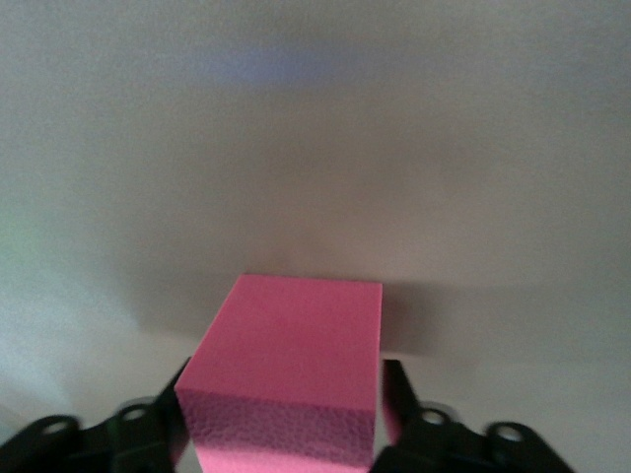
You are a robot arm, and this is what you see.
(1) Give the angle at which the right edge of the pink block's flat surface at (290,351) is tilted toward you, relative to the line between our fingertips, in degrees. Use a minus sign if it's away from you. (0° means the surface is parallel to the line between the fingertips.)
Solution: 1
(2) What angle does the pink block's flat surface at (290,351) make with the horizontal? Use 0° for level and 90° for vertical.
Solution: 82 degrees
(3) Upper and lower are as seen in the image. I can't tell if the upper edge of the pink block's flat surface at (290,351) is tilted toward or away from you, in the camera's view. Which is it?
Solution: away
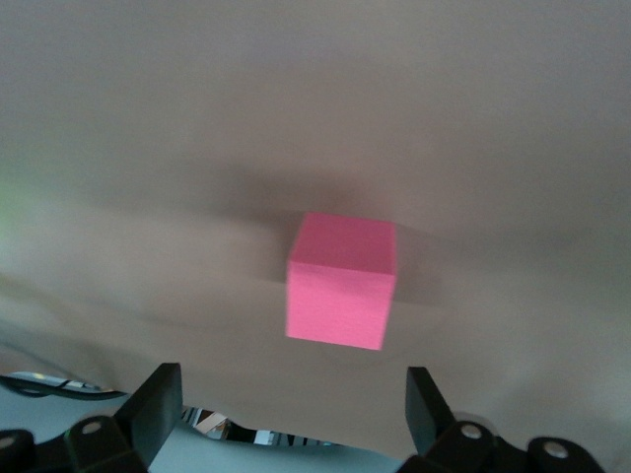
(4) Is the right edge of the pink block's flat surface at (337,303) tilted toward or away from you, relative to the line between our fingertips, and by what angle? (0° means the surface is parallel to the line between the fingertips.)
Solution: toward by 9 degrees
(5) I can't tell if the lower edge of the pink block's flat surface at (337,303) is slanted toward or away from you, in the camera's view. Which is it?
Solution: away
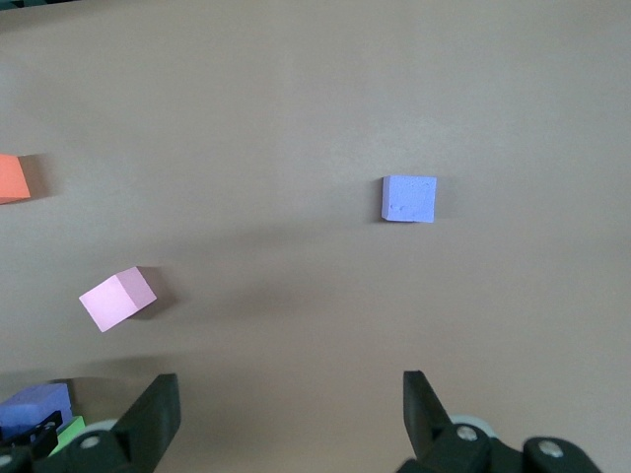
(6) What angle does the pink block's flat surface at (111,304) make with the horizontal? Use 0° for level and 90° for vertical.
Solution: 1 degree
